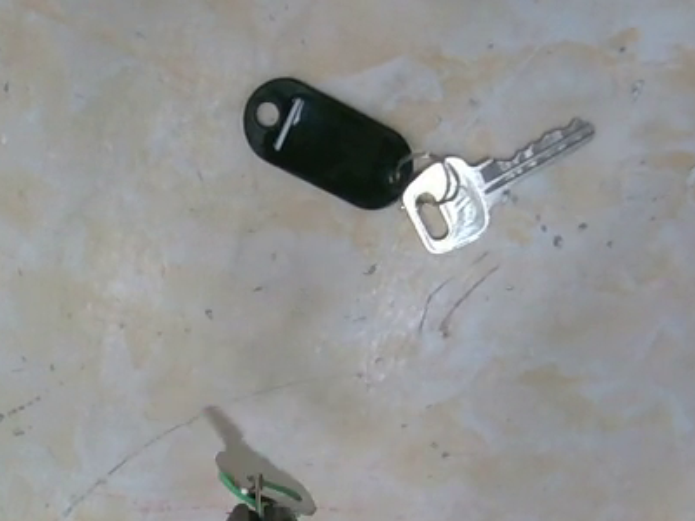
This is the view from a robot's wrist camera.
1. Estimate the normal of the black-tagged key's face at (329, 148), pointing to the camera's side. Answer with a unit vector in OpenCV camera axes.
(0.04, 0.20, -0.98)
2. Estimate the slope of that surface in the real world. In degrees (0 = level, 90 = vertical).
2°
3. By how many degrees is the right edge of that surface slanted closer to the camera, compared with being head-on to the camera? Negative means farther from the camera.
-1
